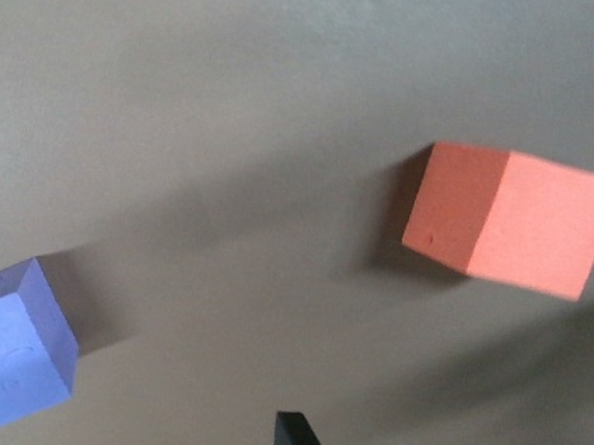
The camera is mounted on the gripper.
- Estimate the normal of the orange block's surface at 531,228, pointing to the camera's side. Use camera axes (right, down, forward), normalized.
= x=0.32, y=0.23, z=-0.92
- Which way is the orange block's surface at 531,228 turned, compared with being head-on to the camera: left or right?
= right
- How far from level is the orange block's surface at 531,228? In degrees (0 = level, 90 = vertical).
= 1 degree
